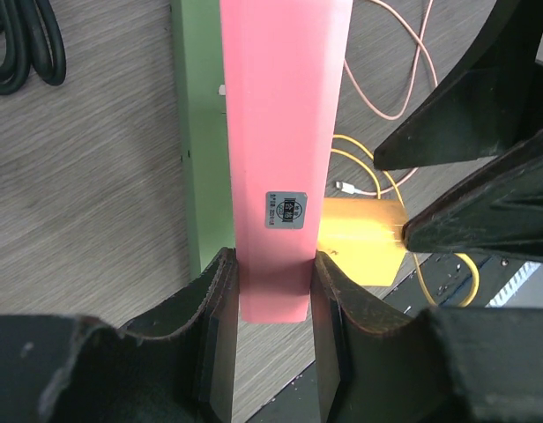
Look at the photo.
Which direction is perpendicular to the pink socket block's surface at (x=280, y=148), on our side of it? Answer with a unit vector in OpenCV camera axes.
(0.04, 0.65, -0.76)

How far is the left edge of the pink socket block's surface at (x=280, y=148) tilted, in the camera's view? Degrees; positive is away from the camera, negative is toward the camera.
-4

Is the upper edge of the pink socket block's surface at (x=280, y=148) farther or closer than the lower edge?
Closer

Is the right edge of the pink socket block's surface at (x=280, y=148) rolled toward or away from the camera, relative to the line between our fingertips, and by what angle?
3 degrees away from the camera

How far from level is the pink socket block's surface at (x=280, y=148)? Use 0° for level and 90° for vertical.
42 degrees

